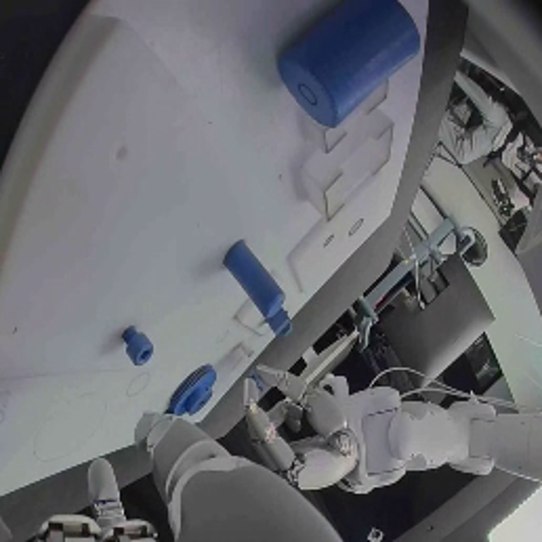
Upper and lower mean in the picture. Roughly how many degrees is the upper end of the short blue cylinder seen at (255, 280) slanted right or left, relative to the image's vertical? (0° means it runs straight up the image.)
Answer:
Left by 39 deg
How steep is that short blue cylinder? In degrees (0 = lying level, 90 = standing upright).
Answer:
88 deg
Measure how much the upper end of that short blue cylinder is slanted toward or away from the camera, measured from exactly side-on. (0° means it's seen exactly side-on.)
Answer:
Away from the camera by 22 deg
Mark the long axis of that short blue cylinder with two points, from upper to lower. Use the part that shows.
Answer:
(230, 250) and (279, 311)
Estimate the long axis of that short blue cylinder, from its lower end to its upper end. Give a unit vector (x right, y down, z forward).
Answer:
x=-0.66, y=-0.66, z=0.36
